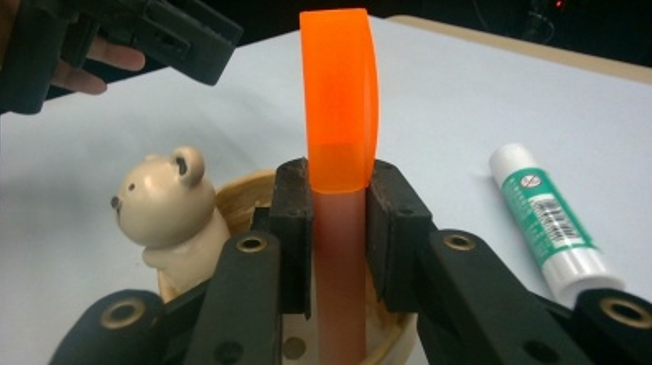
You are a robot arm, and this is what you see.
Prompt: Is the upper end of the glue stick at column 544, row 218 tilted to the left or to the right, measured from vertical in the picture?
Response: left

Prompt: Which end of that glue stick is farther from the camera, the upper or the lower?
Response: upper

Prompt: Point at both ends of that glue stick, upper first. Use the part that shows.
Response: column 503, row 146 and column 592, row 302

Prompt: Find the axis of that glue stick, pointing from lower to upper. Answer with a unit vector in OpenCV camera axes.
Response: x=0.07, y=-0.65, z=0.76

